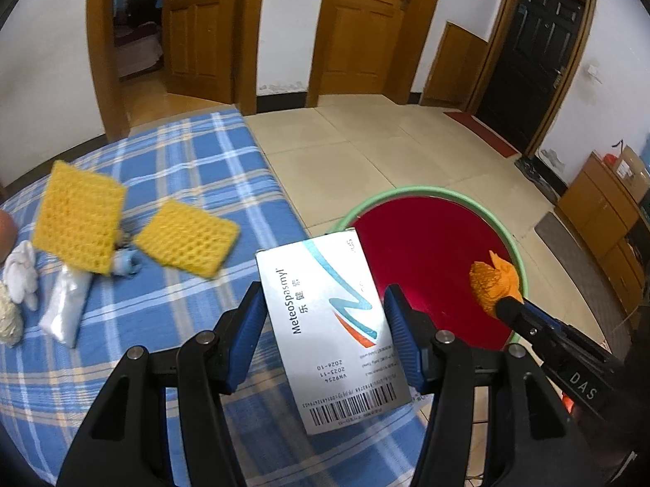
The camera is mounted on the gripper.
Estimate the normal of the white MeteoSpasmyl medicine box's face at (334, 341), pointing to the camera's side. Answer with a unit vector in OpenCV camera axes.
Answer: x=0.06, y=-0.38, z=-0.92
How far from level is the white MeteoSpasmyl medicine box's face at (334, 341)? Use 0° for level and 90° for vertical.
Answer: 14°
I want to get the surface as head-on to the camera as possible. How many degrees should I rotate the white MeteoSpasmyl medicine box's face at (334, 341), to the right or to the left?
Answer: turn it 5° left
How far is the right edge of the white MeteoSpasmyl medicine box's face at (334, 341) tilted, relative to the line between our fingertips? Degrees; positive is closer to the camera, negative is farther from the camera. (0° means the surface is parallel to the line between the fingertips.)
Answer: -3
